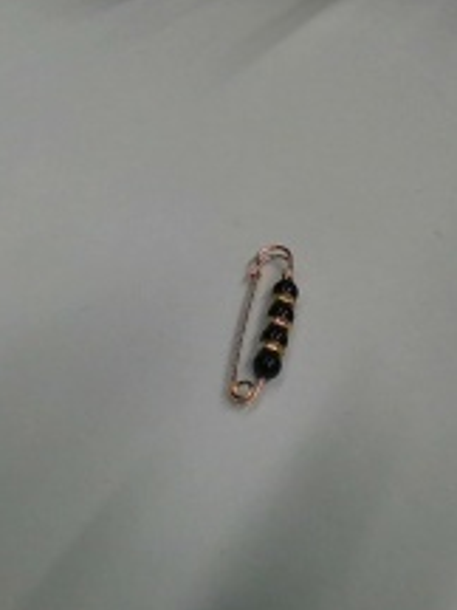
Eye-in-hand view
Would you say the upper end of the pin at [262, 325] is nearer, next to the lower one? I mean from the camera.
no
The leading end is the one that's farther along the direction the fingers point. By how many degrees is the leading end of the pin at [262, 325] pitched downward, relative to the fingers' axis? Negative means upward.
-32
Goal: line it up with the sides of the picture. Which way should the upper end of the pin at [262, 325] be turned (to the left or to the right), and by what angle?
turn it 12° left
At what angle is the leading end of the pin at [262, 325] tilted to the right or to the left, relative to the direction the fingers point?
16° right
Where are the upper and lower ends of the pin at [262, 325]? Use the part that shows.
[279, 246] and [245, 405]
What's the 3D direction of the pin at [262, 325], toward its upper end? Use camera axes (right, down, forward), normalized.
x=0.20, y=-0.75, z=0.64
